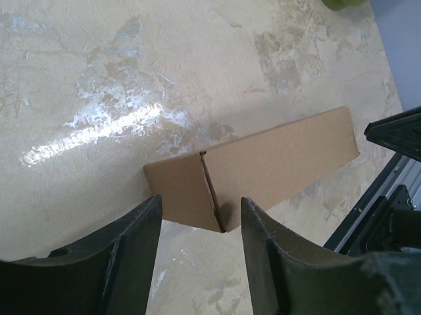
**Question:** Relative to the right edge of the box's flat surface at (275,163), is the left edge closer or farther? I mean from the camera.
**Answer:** closer

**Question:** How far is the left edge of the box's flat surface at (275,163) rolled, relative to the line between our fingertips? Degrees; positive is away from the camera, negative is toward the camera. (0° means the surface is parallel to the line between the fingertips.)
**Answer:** -33

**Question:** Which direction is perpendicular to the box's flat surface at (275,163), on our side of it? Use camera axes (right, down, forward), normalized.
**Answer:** x=0.55, y=-0.10, z=-0.83

